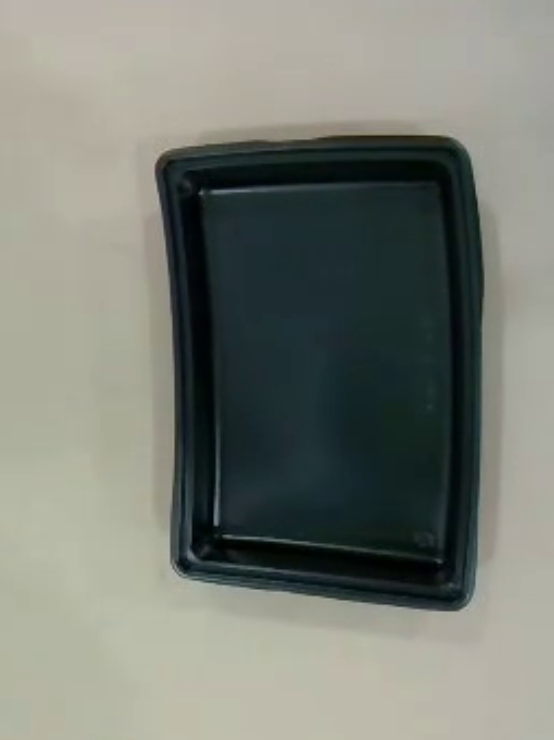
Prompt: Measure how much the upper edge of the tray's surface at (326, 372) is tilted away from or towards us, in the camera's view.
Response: 1° towards us

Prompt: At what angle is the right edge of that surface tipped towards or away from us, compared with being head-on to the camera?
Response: 5° towards us

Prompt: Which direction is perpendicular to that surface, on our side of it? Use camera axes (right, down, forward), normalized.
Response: x=-0.15, y=0.02, z=-0.99

